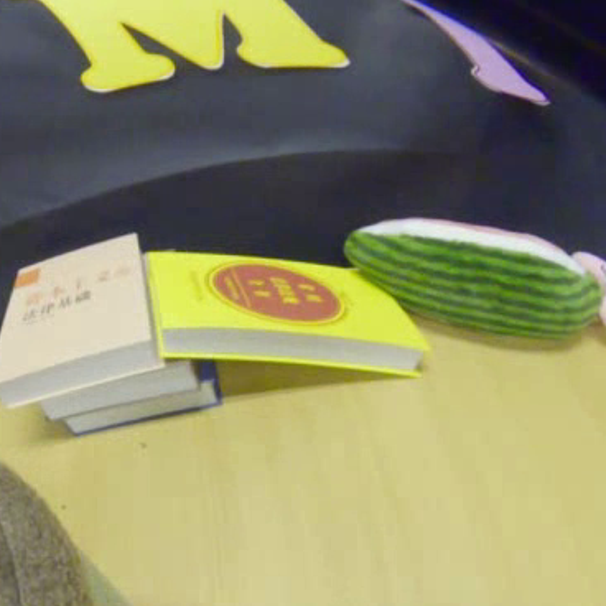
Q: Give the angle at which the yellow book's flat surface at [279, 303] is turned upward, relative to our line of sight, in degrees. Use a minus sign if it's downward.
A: 60
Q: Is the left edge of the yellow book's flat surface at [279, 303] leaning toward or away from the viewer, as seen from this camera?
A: toward the viewer
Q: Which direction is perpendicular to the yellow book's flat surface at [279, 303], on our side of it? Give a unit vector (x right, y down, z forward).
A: (0.21, -0.85, -0.48)
